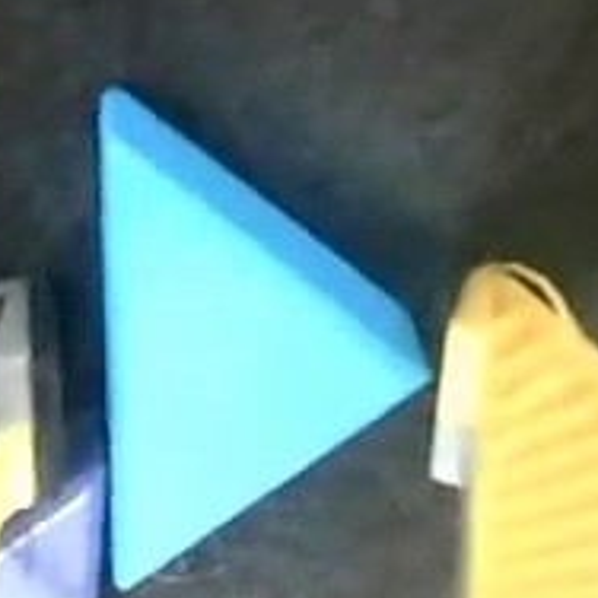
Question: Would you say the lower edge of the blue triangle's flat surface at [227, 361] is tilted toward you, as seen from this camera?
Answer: No

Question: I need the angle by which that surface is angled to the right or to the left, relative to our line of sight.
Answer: Right by 6 degrees

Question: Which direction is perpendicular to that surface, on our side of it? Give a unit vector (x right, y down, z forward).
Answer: x=0.12, y=0.58, z=-0.80

